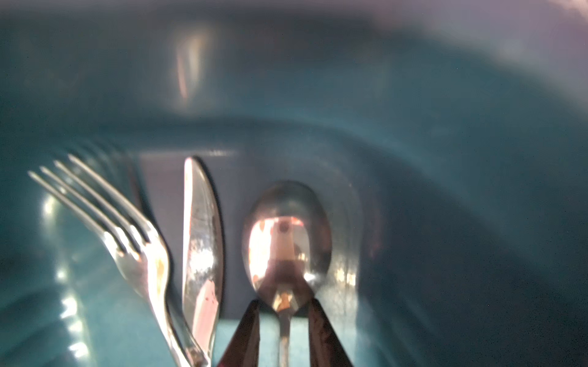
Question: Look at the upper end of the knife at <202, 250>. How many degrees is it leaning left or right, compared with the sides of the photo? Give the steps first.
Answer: Ends: upper <200, 157>; lower <204, 361>
Result: left by 1°

